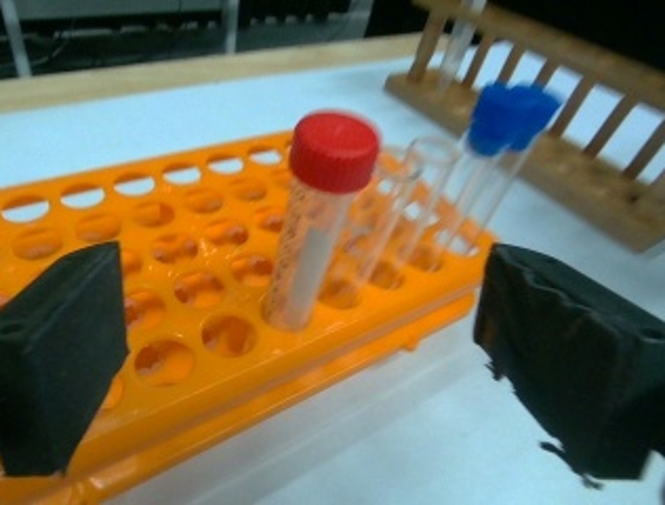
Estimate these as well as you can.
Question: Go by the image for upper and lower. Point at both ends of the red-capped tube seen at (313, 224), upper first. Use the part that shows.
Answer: (347, 114) and (281, 329)

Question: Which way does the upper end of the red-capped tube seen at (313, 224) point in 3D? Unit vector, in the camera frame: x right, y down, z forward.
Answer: (0.24, -0.63, -0.74)

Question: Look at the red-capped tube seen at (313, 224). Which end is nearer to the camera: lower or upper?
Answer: upper

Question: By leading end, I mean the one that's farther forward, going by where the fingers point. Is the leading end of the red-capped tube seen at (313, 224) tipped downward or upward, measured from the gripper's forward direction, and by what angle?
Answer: down by 57 degrees

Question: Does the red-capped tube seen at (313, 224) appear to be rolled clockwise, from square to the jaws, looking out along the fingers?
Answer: yep

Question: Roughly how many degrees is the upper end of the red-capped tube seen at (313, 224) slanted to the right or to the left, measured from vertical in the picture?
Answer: right by 17 degrees

